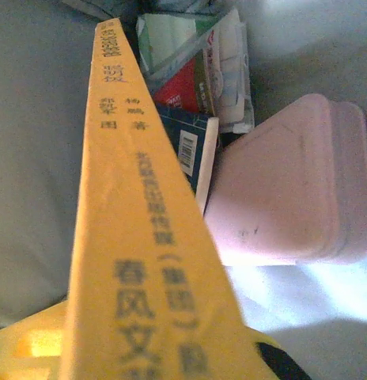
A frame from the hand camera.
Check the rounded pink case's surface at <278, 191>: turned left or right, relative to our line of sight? left
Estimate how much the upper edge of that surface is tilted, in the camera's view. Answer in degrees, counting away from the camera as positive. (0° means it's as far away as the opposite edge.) 6
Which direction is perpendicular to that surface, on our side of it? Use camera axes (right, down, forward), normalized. [-0.91, -0.07, -0.41]
